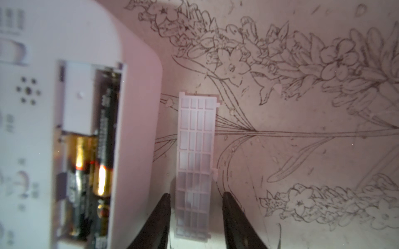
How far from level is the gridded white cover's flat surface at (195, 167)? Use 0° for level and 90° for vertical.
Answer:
1°
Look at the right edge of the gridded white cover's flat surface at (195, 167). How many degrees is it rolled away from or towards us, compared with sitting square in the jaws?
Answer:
Towards us by 4°
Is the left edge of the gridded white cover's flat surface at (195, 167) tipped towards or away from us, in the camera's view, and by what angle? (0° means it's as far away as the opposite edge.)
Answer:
Away from us by 5°
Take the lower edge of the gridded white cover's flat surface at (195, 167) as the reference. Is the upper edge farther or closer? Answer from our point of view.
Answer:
Closer
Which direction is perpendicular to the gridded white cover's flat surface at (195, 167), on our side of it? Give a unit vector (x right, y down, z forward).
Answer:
[-0.06, 0.11, -0.99]
